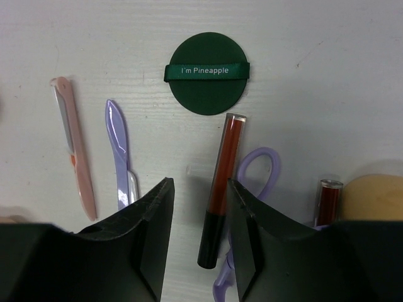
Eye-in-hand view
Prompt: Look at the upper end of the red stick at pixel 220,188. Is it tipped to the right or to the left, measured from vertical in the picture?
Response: Right.

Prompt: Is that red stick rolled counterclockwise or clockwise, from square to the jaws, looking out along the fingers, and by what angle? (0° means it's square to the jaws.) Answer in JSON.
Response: {"direction": "CW", "degrees": 15}

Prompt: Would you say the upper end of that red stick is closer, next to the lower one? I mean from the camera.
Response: Yes.

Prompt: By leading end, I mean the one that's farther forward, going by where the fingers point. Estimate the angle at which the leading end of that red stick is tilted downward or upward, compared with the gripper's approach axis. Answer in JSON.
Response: {"direction": "up", "degrees": 47}

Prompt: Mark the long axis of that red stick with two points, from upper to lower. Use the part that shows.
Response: 234,114 and 204,268

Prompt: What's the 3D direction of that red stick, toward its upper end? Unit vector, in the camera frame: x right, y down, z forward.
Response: [0.18, -0.98, -0.10]

